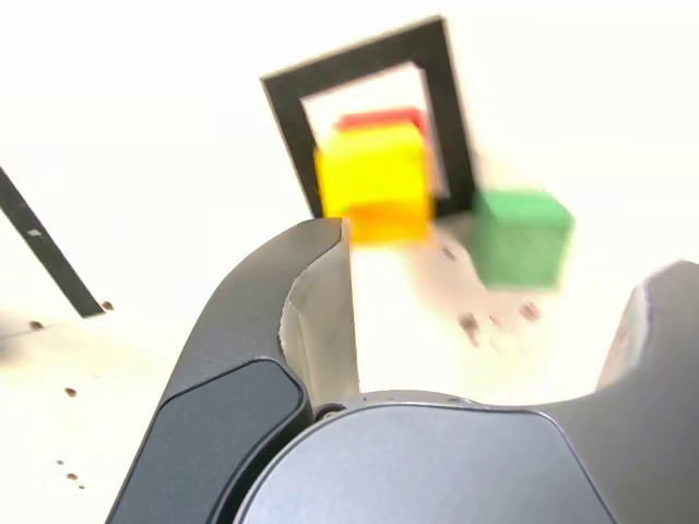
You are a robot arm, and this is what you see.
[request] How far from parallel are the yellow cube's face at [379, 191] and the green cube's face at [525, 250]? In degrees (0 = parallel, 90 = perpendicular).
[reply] 3°
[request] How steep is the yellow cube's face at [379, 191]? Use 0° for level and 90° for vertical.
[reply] 2°
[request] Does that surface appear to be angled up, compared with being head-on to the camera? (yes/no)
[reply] no
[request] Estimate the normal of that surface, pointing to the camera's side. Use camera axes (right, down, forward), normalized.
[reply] [-0.05, 0.45, -0.89]
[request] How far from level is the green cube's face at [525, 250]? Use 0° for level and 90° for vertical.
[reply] 2°
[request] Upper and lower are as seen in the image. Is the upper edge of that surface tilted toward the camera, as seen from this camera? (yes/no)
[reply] yes
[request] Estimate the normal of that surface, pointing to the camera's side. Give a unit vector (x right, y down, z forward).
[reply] [-0.09, 0.48, -0.87]
